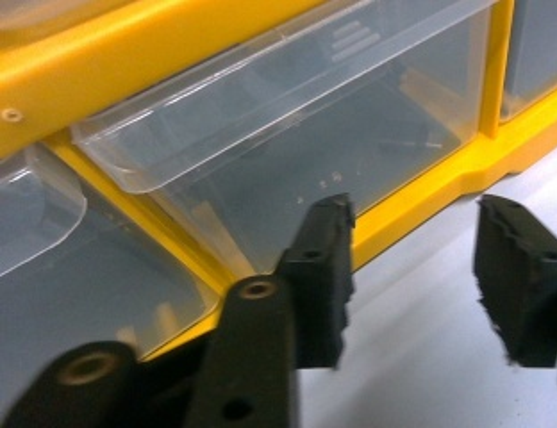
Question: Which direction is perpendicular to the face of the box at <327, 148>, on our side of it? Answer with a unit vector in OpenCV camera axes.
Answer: x=0.43, y=0.63, z=-0.65

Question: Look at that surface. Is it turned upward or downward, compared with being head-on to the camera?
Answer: downward

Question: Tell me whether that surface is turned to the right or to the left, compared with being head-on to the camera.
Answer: to the right

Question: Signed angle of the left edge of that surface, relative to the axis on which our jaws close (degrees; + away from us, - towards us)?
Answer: -35

